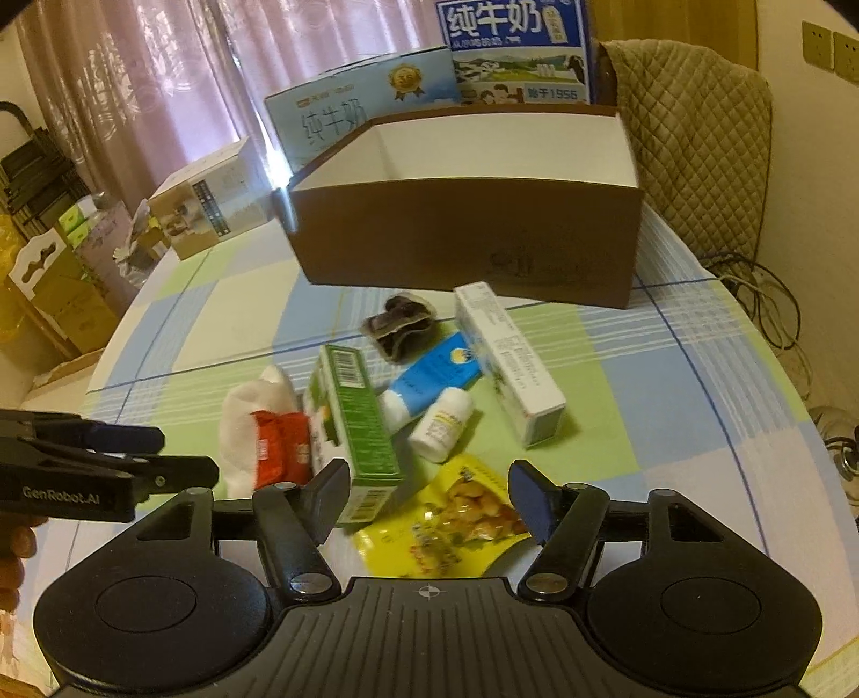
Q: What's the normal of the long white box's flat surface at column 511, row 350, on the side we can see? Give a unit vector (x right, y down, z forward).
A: (-0.10, -0.67, -0.74)
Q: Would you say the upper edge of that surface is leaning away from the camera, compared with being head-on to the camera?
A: yes
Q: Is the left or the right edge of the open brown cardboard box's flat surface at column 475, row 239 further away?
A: the left edge
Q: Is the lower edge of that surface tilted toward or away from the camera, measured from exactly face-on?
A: away
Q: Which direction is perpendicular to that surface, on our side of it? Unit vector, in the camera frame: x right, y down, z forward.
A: (-0.33, 0.74, -0.58)
